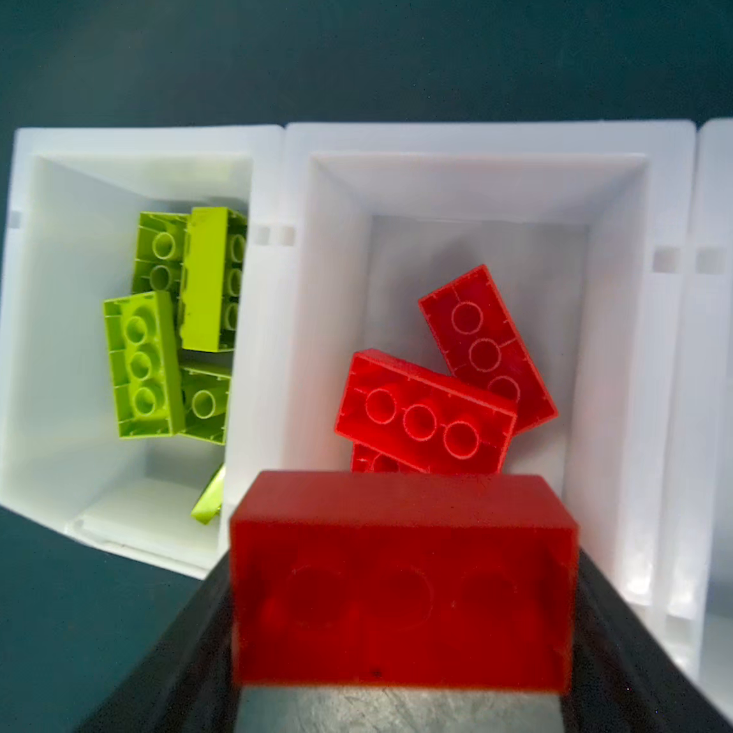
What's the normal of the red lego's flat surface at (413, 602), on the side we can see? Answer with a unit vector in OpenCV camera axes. (-0.04, 0.19, -0.98)
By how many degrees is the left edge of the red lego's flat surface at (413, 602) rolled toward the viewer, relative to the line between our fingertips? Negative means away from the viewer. -1
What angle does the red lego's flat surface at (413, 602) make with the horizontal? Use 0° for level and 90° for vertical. 16 degrees
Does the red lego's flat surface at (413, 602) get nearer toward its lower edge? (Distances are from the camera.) No
